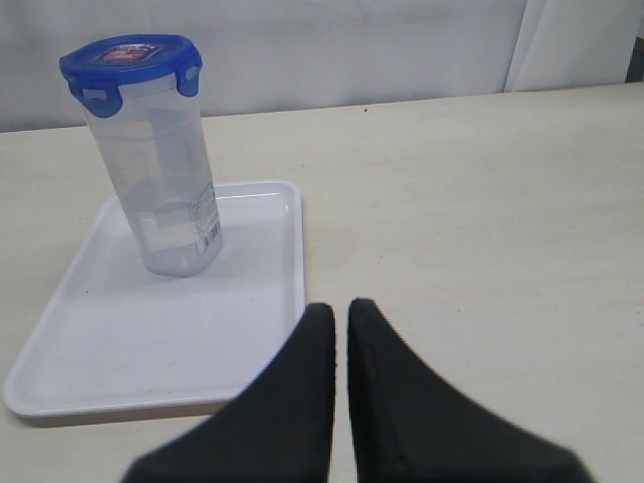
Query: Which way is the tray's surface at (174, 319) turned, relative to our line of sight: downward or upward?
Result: Upward
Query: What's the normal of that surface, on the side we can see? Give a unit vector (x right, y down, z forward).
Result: [-0.04, -0.79, -0.61]
